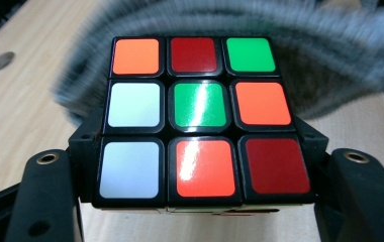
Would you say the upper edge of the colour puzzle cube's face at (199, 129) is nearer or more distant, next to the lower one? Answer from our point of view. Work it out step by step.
Normal (right, down, forward): [0.06, -0.40, -0.92]
Result: More distant.
